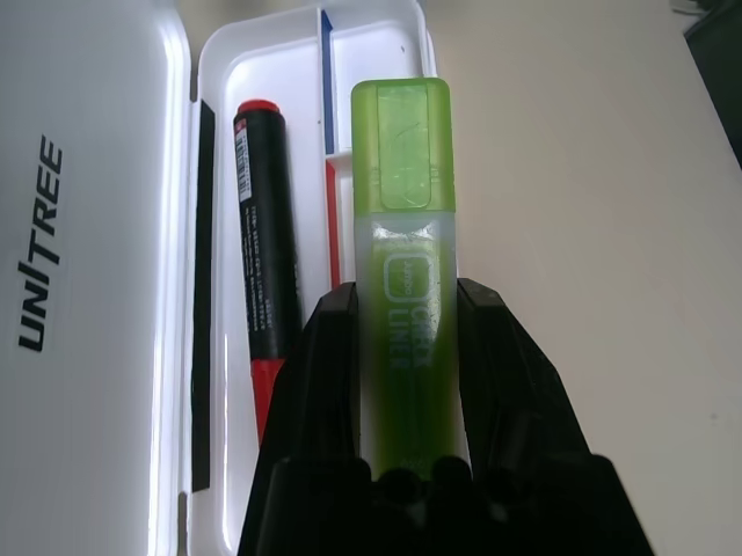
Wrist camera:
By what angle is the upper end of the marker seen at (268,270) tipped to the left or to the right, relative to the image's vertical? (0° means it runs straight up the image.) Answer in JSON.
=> {"direction": "left", "degrees": 1}
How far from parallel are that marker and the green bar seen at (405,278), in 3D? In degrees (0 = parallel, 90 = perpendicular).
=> 13 degrees
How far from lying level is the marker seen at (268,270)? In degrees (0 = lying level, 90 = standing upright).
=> 0 degrees
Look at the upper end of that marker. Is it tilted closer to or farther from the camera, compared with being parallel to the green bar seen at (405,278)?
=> farther
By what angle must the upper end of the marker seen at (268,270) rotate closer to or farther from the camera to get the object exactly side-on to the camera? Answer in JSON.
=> {"turn": "closer", "degrees": 17}
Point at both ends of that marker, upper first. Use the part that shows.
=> (265,100) and (271,438)
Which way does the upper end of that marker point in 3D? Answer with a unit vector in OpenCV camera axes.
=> x=-0.07, y=-0.97, z=0.24
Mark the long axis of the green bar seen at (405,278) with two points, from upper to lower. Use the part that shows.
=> (400,78) and (409,477)
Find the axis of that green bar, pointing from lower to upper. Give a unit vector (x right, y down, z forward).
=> x=-0.02, y=-1.00, z=0.02
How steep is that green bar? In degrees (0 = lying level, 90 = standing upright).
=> 12 degrees
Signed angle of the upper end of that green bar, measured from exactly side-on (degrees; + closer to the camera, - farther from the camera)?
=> -1
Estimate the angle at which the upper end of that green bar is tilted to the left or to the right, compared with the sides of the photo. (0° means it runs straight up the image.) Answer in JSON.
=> {"direction": "left", "degrees": 1}
